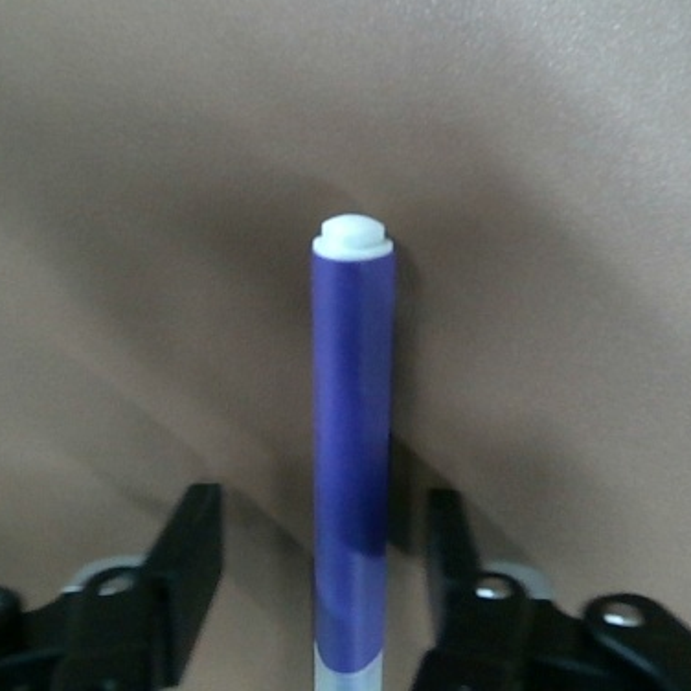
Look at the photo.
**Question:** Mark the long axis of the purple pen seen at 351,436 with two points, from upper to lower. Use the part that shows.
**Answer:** 354,215 and 348,690

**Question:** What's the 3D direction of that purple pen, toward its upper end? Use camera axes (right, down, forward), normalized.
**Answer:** (0.01, -0.93, -0.37)

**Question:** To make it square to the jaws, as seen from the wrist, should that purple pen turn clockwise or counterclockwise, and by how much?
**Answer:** turn it 2 degrees CCW

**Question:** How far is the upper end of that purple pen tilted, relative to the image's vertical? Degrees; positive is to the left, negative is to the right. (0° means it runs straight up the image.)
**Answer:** -1

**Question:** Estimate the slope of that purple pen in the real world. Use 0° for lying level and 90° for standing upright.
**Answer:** 1 degree

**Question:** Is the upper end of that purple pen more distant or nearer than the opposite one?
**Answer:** nearer

